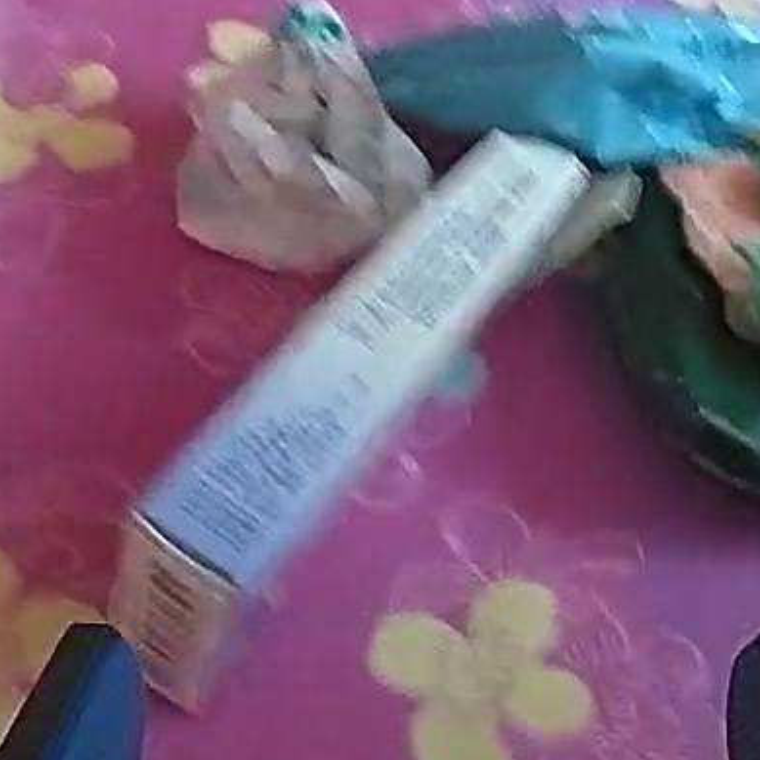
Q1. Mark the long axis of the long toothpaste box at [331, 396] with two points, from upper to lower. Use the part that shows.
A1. [546, 134] and [118, 660]

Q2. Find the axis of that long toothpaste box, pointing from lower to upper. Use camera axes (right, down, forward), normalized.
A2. x=0.49, y=-0.62, z=0.61

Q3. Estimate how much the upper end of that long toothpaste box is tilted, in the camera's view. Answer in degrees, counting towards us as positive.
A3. -39

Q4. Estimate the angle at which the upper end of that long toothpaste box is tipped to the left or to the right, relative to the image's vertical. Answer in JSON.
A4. {"direction": "right", "degrees": 39}

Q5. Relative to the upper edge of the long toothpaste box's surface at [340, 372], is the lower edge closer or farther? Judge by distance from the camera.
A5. Closer.

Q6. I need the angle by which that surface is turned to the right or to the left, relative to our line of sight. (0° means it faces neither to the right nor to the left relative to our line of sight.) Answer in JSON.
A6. {"direction": "right", "degrees": 15}

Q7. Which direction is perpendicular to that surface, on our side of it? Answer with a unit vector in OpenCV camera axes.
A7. x=0.23, y=-0.61, z=-0.76

